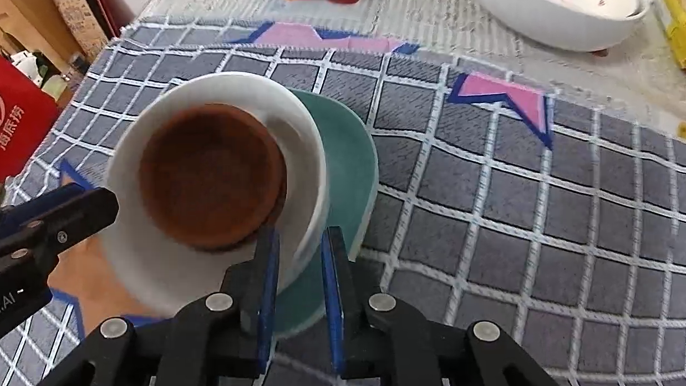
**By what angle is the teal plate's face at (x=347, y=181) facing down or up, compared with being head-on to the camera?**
18 degrees up.

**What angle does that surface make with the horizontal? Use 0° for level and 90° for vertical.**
12 degrees.

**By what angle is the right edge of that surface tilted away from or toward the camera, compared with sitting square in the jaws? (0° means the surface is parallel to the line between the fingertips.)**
23 degrees toward.

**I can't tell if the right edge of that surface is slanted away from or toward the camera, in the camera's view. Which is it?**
Toward.

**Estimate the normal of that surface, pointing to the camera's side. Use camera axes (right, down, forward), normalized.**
[-0.28, -0.27, -0.92]

